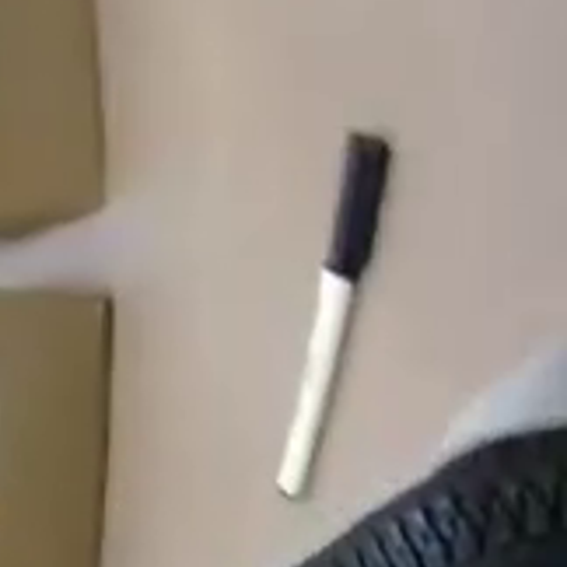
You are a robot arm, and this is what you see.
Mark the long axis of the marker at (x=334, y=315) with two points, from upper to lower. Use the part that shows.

(x=371, y=135) and (x=286, y=494)

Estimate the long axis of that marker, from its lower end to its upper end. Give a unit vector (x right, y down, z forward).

x=0.23, y=-0.89, z=-0.39

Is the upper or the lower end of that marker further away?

The lower end.

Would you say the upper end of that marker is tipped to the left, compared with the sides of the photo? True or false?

False.

